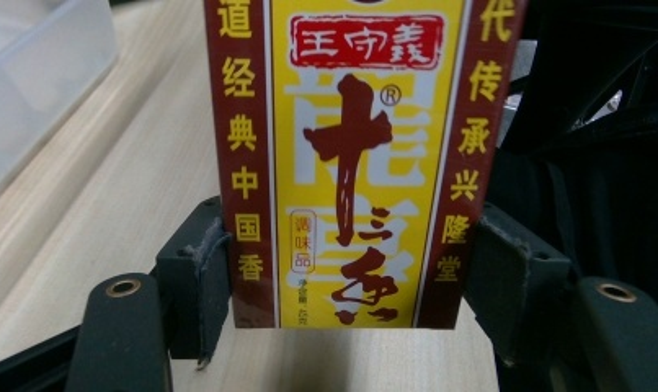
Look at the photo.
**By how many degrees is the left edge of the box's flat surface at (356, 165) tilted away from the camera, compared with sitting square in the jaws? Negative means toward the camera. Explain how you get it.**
Normal (right, down, forward): x=0.03, y=0.39, z=-0.92
Line between the fingertips: x=1.00, y=0.00, z=0.05
Result: 1

